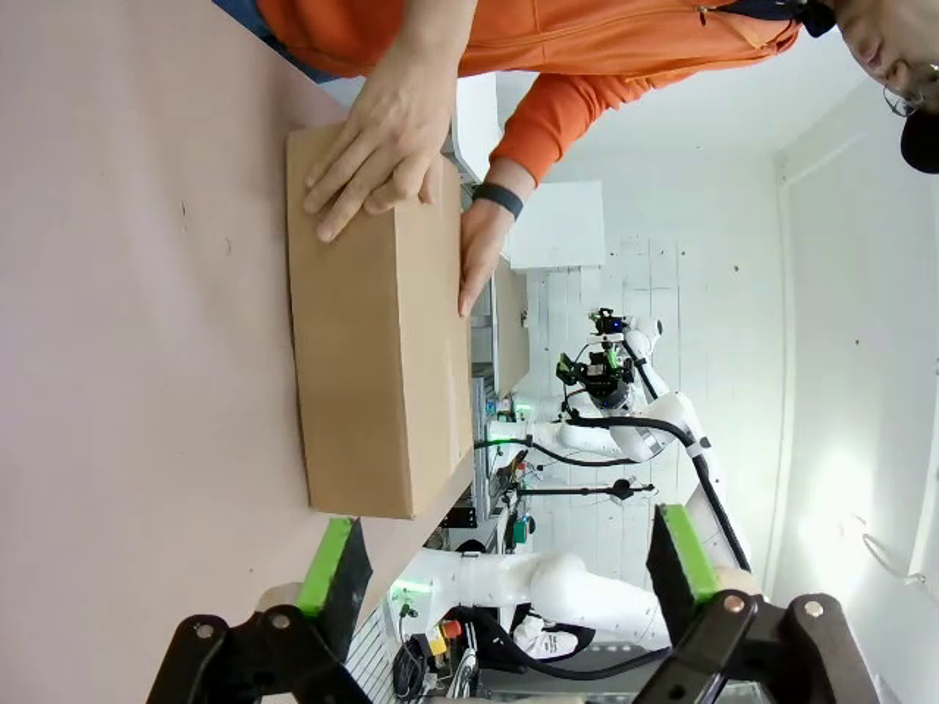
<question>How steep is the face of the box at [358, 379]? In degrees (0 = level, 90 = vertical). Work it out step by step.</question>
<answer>Normal (right, down, forward): (-0.18, 0.13, -0.97)
Up: (0.98, -0.02, -0.21)
Result: 88°</answer>
